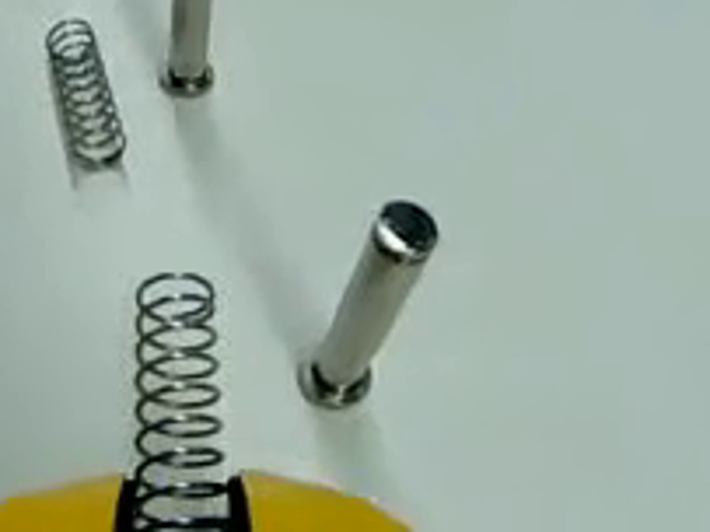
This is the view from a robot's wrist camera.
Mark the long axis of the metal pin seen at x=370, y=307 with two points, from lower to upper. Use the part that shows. x=318, y=405 and x=419, y=207
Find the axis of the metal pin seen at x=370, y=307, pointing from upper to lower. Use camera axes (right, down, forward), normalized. (-0.24, 0.57, 0.79)
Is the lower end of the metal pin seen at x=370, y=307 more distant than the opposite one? yes
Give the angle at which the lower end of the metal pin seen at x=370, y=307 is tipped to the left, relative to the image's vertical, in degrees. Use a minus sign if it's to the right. 27
